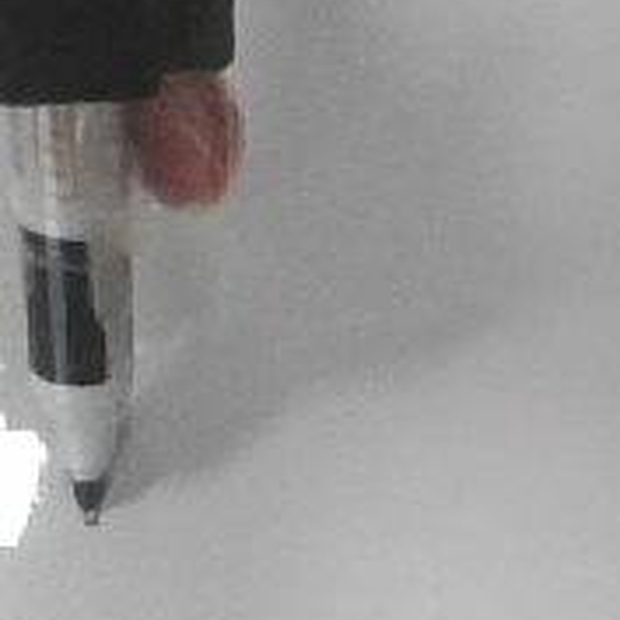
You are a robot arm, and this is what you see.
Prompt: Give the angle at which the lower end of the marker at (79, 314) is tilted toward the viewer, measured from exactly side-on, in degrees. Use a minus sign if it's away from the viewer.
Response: -42

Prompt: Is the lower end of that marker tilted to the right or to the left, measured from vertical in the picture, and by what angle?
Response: right by 5 degrees

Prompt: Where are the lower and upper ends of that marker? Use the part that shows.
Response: (97, 523) and (60, 102)

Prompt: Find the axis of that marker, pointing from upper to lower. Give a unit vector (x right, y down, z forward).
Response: (-0.03, 0.75, 0.66)

